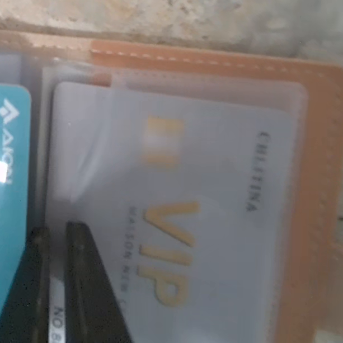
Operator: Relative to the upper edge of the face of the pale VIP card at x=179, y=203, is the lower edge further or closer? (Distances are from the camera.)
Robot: further
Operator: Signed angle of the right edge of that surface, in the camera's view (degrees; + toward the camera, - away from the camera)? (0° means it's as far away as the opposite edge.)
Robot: -8
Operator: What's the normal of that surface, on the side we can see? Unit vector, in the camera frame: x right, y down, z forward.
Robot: [0.11, 0.43, -0.90]
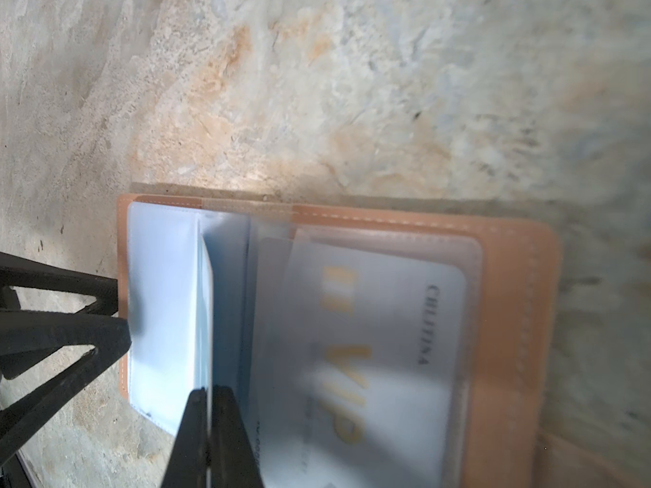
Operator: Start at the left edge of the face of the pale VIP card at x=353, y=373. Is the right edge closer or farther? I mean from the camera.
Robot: closer
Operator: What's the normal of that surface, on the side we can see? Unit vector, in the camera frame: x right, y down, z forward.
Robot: [-0.40, 0.06, -0.91]
